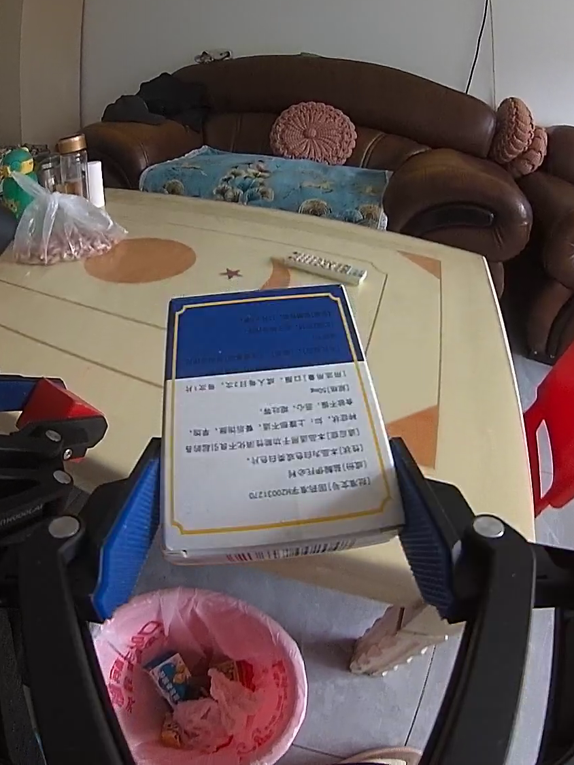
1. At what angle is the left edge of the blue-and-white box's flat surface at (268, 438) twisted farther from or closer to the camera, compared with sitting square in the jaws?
1 deg farther from the camera
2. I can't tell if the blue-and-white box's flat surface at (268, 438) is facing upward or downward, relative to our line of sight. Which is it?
upward
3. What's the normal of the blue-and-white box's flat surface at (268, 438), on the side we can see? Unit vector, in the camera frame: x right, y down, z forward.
[0.00, -0.52, -0.86]
